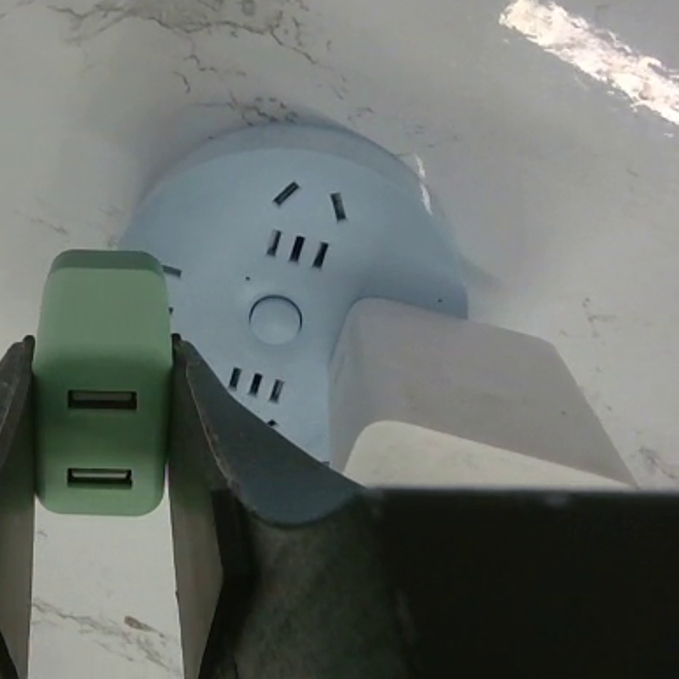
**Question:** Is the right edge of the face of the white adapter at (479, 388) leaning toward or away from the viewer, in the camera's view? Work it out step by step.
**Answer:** Normal (right, down, forward): [0.28, -0.84, -0.46]
Result: Away.

